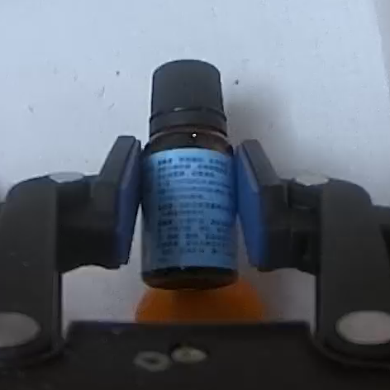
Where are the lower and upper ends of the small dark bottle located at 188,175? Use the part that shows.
192,289 and 184,60
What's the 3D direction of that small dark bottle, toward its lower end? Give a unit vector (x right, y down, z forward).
(0.04, 0.91, -0.41)
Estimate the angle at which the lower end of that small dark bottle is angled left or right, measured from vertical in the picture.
2 degrees right
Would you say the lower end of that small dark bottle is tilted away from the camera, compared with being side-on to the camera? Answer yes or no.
no
